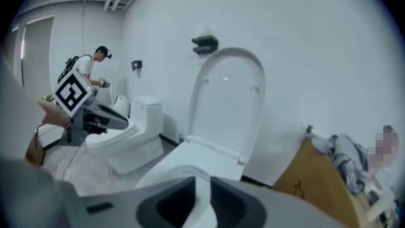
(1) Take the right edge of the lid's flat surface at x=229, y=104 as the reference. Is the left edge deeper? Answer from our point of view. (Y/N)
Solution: Y
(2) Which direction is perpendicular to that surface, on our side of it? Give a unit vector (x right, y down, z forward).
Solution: [-0.48, 0.06, -0.88]
